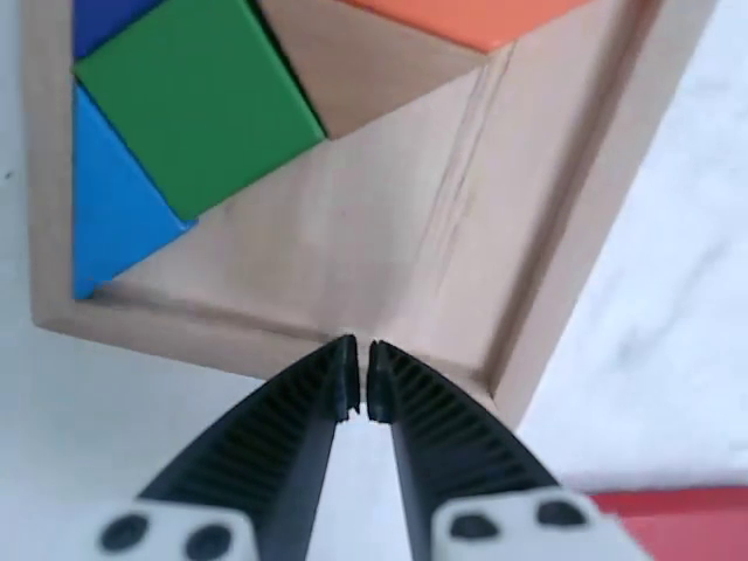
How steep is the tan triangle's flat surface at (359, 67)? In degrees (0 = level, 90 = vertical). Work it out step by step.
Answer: Normal (right, down, forward): [-0.05, 0.51, -0.86]
Up: [-0.04, 0.41, -0.91]
Result: 7 deg.
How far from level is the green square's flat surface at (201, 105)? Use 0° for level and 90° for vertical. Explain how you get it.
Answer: Normal (right, down, forward): [-0.07, 0.45, -0.89]
Up: [-0.04, 0.41, -0.91]
Result: 3 deg.
